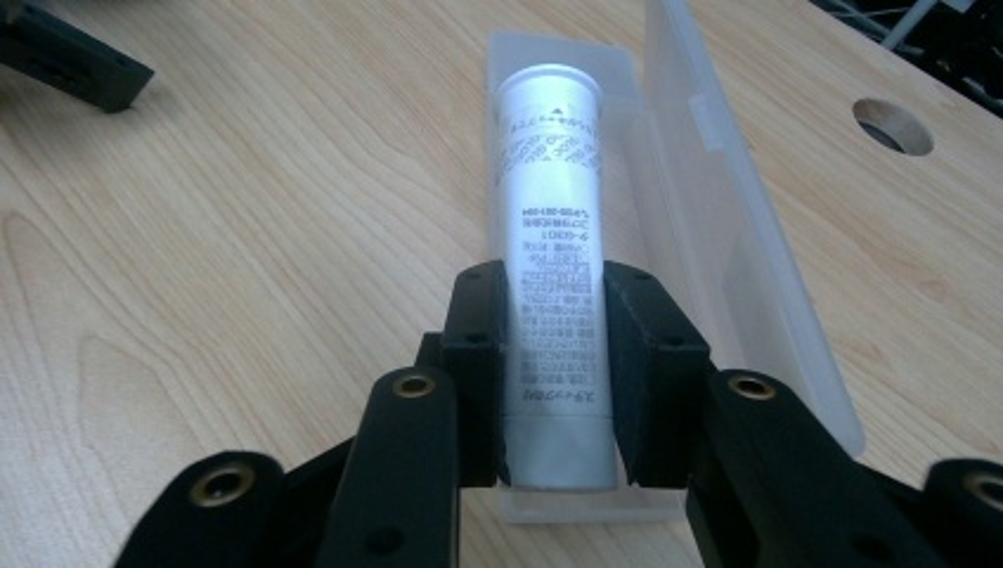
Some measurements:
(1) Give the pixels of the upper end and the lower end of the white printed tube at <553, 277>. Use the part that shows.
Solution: <545, 65> and <561, 488>
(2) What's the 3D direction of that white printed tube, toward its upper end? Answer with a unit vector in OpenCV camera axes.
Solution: [0.00, -0.95, 0.30]
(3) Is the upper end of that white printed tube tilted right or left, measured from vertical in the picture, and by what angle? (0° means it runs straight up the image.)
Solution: left by 2 degrees
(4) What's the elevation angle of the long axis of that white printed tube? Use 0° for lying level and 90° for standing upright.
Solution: 15 degrees
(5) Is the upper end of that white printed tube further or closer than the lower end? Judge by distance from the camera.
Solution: further
